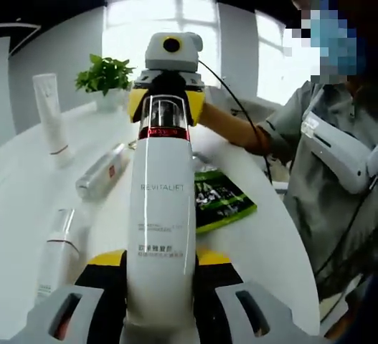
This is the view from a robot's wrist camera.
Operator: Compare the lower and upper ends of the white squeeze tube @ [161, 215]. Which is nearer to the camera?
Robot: Lower
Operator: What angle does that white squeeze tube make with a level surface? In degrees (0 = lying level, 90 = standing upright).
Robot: 34°
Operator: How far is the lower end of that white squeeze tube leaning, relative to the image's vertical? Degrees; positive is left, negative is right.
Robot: 1
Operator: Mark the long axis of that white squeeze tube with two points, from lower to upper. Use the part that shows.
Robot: [156, 332] and [162, 95]
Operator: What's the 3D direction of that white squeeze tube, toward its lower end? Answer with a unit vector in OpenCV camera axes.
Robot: [0.05, 0.92, -0.39]
